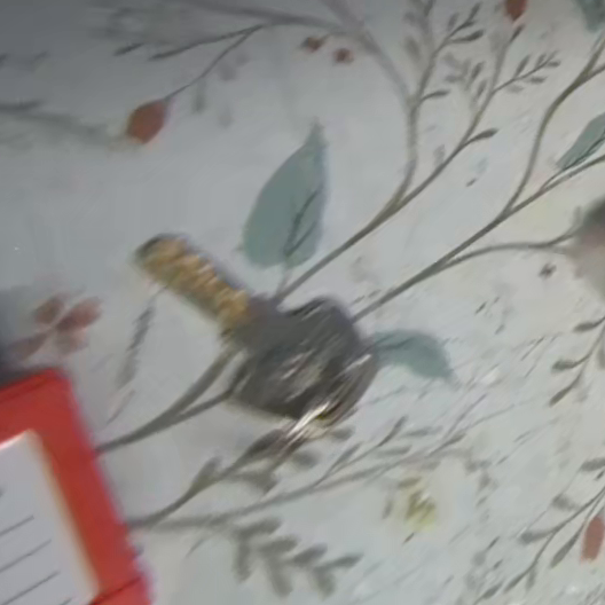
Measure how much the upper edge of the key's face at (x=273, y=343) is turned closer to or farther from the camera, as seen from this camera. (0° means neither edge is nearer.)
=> Farther from the camera by 3°
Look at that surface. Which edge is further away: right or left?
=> The right edge
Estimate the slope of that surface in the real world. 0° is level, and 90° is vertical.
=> 3°
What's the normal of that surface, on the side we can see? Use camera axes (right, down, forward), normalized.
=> (0.36, -0.07, -0.93)
